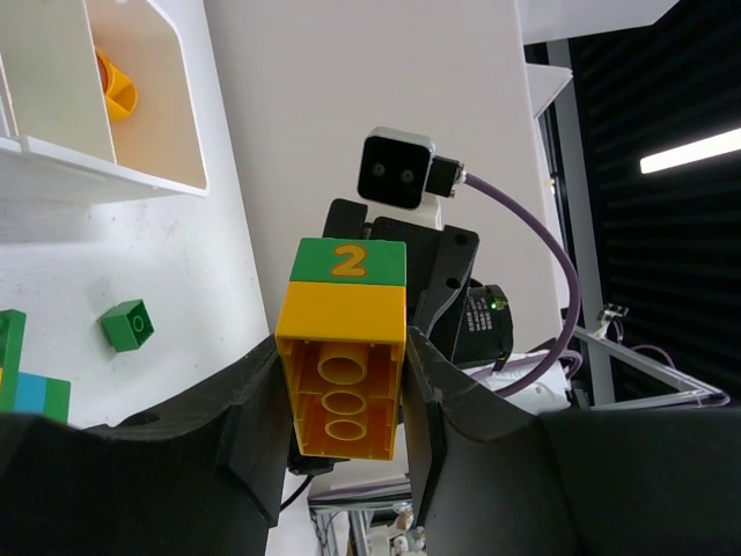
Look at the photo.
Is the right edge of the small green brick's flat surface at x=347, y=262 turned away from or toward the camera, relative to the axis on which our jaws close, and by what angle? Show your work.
Normal (right, down, forward): [0.02, -0.75, -0.66]
Line between the fingertips: [1.00, -0.01, -0.01]
Result: away by 2 degrees

